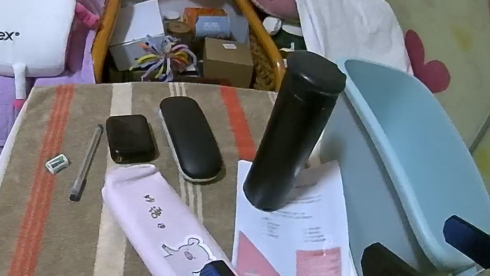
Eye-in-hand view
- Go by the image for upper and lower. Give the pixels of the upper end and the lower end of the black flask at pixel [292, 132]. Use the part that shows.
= [320, 55] and [256, 207]
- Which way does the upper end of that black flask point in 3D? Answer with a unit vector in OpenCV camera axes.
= [0.26, -0.72, -0.65]
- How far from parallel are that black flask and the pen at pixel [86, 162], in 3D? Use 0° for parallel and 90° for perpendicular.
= 89°
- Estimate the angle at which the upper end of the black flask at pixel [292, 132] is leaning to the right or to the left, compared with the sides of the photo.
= 23° right
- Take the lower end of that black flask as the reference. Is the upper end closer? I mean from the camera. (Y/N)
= Y
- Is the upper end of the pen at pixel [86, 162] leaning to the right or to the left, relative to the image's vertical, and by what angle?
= 20° right
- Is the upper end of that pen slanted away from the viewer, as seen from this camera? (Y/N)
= Y
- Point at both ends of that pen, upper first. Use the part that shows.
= [101, 124] and [72, 201]
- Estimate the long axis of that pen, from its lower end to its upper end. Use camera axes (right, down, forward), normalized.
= [-0.05, -0.69, 0.72]
